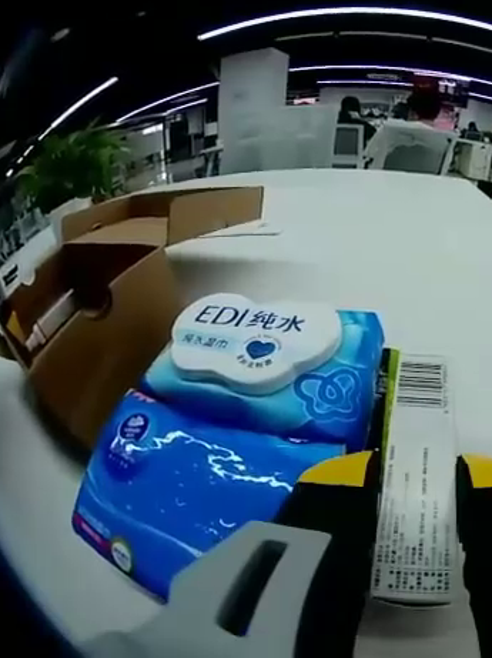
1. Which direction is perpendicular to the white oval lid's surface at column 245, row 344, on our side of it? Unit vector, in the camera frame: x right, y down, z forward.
(-0.23, -0.78, -0.58)
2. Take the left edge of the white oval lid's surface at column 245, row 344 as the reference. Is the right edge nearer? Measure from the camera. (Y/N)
Y
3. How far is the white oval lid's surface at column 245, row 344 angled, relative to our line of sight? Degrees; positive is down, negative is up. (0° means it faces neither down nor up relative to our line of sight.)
-51
